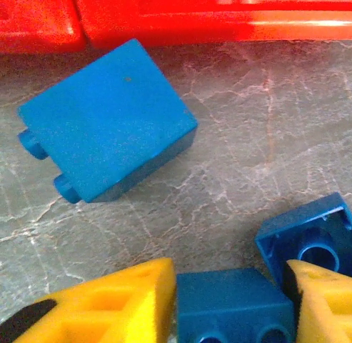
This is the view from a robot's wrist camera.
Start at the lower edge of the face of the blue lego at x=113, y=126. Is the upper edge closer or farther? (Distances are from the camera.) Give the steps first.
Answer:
Normal (right, down, forward): (0.00, -0.08, -1.00)
Result: Farther
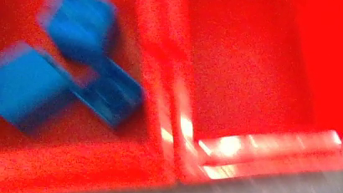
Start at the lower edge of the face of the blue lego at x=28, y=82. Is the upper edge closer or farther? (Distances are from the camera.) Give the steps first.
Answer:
Normal (right, down, forward): (0.01, -0.42, -0.91)
Result: Farther
